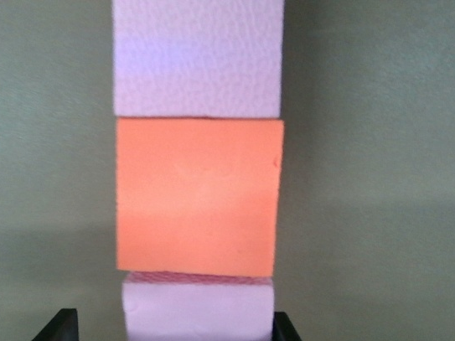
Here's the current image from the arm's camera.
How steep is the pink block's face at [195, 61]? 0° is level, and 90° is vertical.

2°

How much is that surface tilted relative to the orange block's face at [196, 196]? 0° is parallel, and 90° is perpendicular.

1°

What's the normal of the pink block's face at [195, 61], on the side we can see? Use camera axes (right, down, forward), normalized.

[0.03, 0.05, -1.00]

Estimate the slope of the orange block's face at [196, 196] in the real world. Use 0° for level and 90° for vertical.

2°

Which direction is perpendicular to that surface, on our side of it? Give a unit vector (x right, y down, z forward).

[0.02, 0.05, -1.00]

